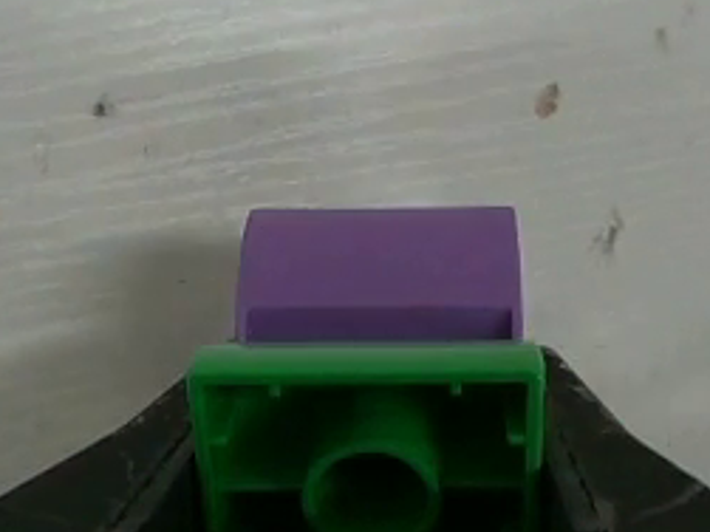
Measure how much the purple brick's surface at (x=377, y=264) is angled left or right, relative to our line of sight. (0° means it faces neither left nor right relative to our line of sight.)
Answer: left by 1°
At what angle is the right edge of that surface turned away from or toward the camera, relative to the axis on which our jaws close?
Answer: away from the camera by 2°
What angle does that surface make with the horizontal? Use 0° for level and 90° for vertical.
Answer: 55°
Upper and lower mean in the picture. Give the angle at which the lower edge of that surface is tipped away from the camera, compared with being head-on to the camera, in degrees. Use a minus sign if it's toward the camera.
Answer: -38
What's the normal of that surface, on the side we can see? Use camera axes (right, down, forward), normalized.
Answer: x=-0.03, y=-0.62, z=-0.79
